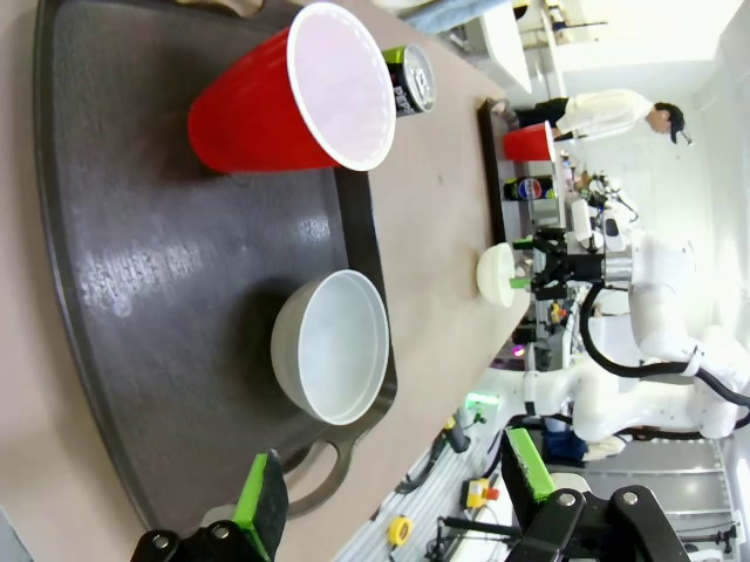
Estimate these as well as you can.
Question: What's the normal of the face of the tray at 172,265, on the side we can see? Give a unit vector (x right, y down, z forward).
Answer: [0.86, -0.02, -0.52]

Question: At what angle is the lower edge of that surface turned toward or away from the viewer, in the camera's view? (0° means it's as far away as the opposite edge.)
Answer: 3 deg toward the viewer

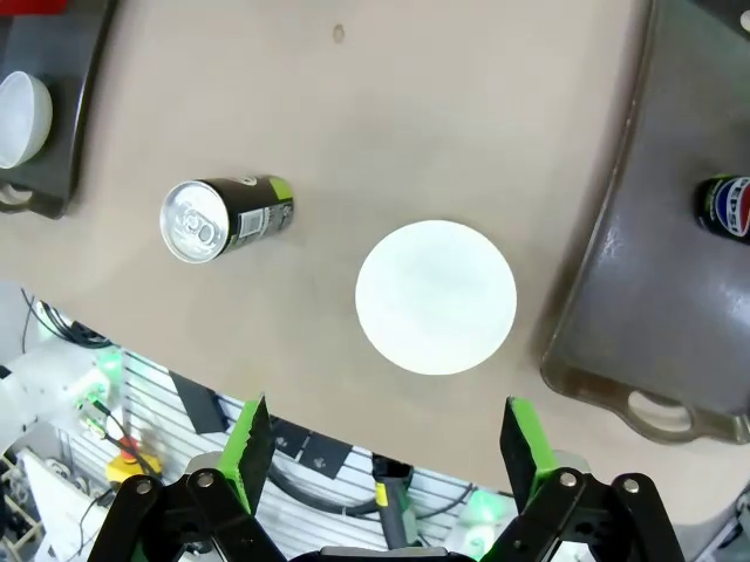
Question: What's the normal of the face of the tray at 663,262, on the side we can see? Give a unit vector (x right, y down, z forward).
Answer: [-0.19, 0.23, -0.95]

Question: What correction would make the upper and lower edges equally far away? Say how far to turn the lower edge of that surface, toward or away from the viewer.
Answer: turn it 13 deg toward the viewer

